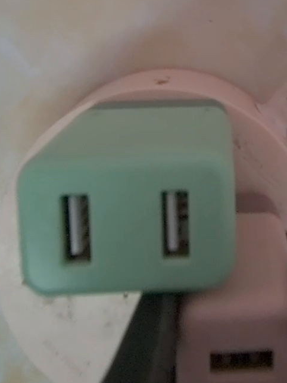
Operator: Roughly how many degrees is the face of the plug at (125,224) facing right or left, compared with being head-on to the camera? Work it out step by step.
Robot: Normal (right, down, forward): (-0.17, 0.35, -0.92)
Result: left by 13 degrees
